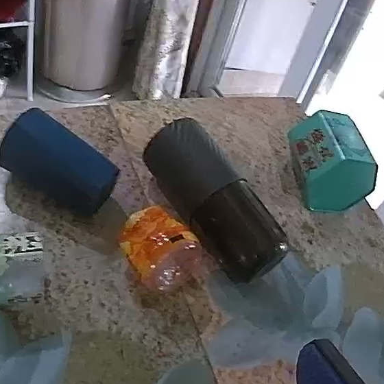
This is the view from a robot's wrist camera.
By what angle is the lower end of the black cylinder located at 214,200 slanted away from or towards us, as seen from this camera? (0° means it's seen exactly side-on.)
Towards by 15 degrees
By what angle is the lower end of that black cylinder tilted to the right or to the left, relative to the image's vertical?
Right by 36 degrees
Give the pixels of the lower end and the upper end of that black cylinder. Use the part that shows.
265,273 and 161,129
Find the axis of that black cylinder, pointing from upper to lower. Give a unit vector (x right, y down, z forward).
(0.56, 0.78, -0.30)
